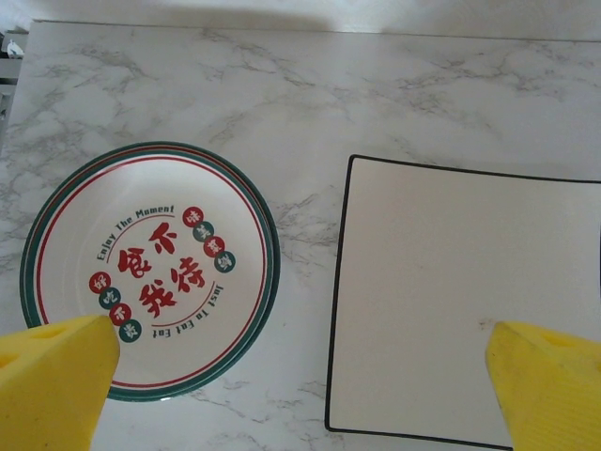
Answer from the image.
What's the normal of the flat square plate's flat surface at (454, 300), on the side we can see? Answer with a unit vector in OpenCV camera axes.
(0.01, -0.22, -0.98)

